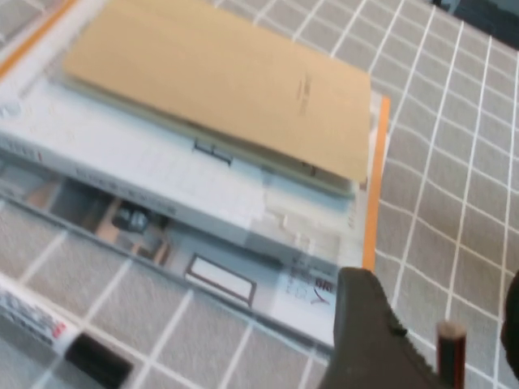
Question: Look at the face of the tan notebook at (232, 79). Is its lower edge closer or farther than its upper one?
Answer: closer

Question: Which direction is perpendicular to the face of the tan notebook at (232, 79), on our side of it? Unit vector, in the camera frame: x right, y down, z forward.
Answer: x=0.31, y=-0.60, z=-0.74

